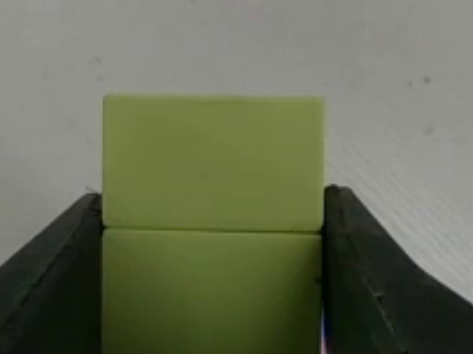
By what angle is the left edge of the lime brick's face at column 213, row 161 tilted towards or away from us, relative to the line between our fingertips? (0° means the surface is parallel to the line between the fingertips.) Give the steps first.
Normal (right, down, forward): x=-0.07, y=0.08, z=-0.99
Line between the fingertips: x=1.00, y=-0.01, z=-0.02
Result: 2° away
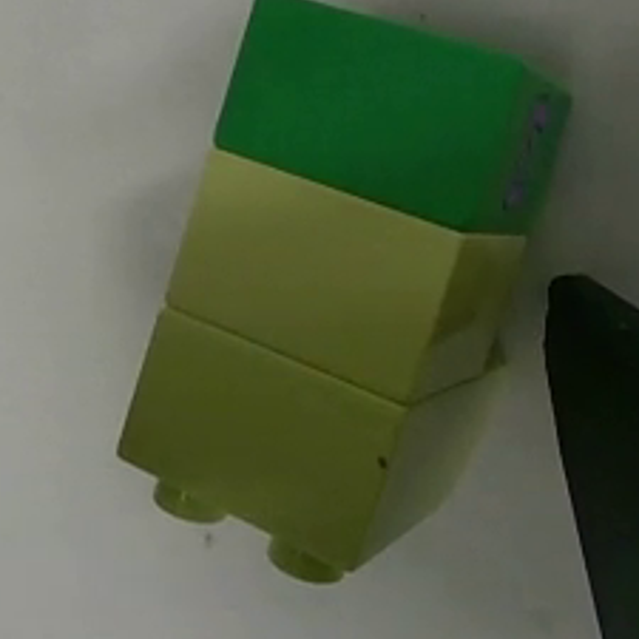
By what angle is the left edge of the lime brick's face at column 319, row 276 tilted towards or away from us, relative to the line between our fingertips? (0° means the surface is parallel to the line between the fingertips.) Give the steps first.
Normal (right, down, forward): x=-0.35, y=0.11, z=-0.93
Line between the fingertips: x=1.00, y=-0.01, z=0.01
Result: 21° away
